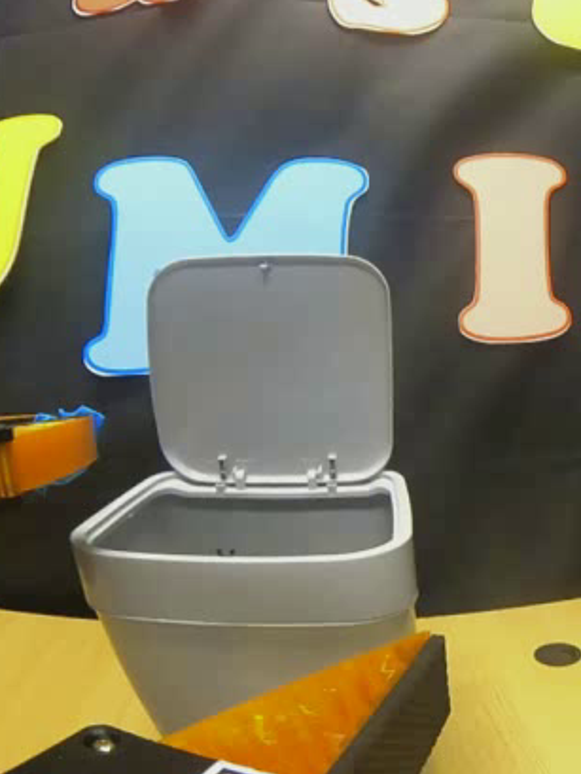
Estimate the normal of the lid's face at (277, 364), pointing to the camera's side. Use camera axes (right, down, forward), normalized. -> (-0.03, 0.21, -0.98)
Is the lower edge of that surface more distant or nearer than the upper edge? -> more distant
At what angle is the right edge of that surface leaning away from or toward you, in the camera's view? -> toward by 3 deg
